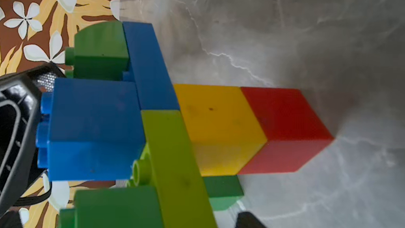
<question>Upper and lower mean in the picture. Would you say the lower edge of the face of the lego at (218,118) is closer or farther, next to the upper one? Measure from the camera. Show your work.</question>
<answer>Normal (right, down, forward): [0.37, -0.59, -0.72]
Result: Closer</answer>
